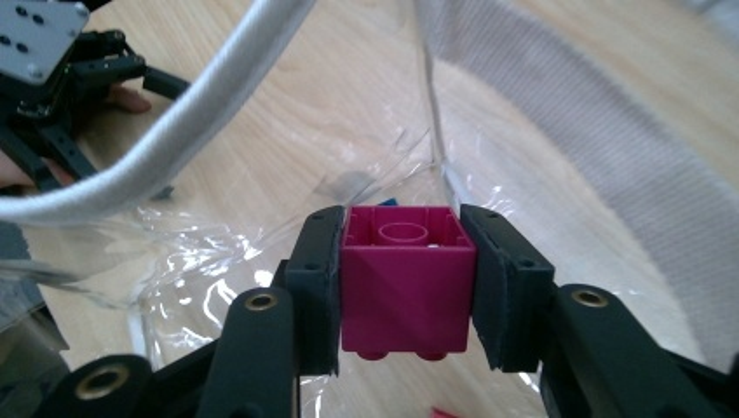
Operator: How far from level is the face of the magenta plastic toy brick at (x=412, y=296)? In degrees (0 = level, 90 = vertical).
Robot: 38°
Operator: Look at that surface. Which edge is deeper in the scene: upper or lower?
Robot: lower
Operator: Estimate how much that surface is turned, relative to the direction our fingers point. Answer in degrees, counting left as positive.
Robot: 1
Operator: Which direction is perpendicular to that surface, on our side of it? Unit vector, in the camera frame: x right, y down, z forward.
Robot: (-0.01, 0.26, -0.97)
